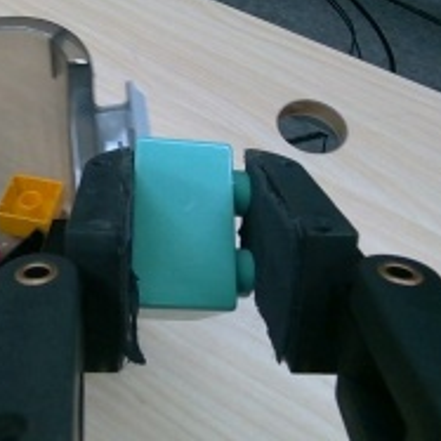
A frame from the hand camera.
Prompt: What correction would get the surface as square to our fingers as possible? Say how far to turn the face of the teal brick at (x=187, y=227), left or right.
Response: 0 deg.

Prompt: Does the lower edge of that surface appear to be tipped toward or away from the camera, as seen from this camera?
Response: Toward the camera.

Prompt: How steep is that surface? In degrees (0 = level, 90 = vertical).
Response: 12 deg.

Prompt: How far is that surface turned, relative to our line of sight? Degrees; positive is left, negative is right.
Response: -5

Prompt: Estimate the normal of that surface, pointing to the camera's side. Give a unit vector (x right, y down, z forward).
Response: (0.15, -0.29, -0.95)

